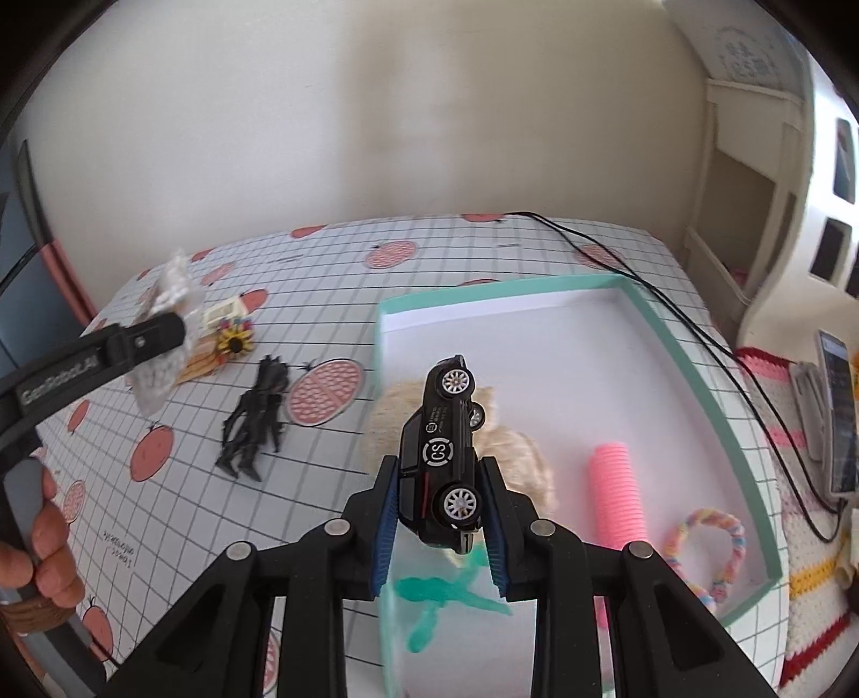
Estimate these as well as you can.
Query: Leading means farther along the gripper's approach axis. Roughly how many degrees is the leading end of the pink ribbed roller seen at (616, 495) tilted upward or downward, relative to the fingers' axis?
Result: Up by 34°.
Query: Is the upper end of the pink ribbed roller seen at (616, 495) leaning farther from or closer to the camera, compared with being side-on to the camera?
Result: Farther.
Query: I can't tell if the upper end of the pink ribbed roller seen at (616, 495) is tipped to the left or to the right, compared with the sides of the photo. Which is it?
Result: Left.
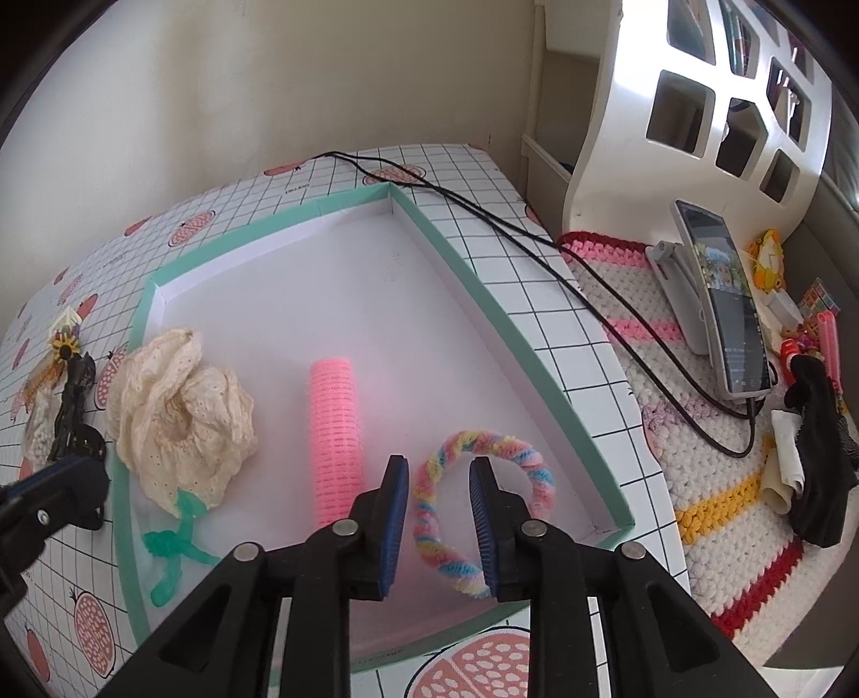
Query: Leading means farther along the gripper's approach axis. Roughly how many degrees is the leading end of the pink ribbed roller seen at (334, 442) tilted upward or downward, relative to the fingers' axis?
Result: Up by 41°.
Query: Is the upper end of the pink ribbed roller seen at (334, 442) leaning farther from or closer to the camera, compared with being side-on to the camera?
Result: Farther.
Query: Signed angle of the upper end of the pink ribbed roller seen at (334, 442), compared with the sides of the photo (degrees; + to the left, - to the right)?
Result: 3
